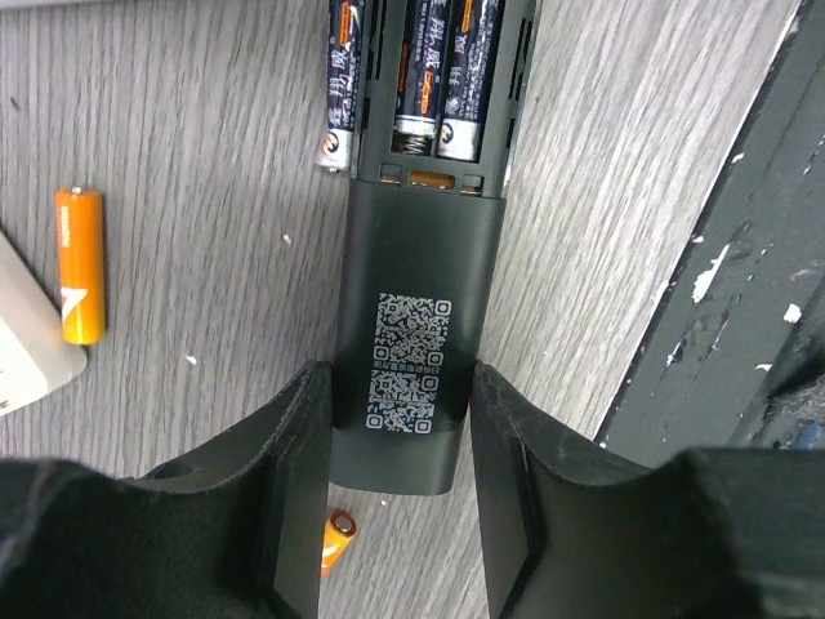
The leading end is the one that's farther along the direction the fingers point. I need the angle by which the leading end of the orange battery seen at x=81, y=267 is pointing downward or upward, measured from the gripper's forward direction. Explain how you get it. Ends: upper x=79, y=187; lower x=84, y=344
Axis, lower to upper (right, down, forward): [0.14, -0.95, -0.27]
Fingers: [-0.01, -0.77, 0.64]
Result: Up by 56 degrees.
